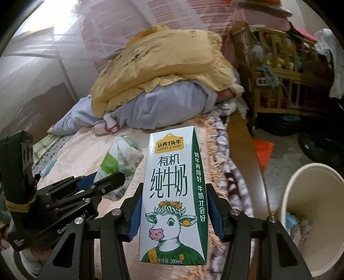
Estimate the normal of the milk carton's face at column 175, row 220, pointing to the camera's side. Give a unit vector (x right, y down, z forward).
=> (-0.30, -0.61, -0.74)
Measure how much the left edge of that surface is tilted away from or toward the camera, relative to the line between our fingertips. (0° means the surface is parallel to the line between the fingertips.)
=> Away by 17°.
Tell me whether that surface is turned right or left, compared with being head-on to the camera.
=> Left.
